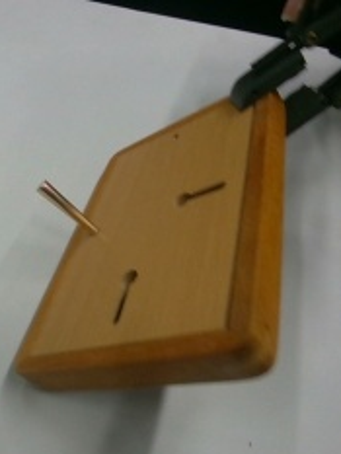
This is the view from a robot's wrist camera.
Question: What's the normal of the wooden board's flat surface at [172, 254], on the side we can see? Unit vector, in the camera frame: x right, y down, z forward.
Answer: [-0.51, -0.66, -0.55]

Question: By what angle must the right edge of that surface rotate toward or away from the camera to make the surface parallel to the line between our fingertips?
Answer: turn it away from the camera by 34 degrees

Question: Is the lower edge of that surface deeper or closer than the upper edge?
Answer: closer

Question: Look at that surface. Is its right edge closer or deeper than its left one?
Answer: closer

